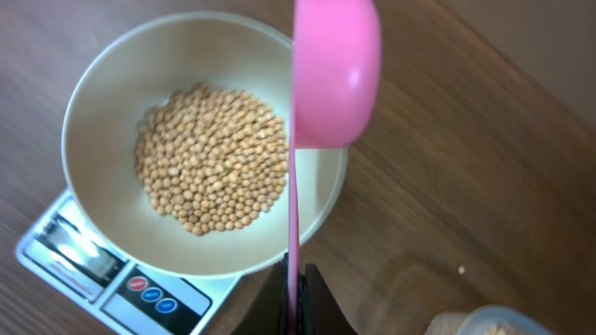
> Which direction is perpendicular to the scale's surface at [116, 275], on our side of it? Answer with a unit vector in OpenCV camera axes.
x=0.15, y=-0.09, z=-0.99
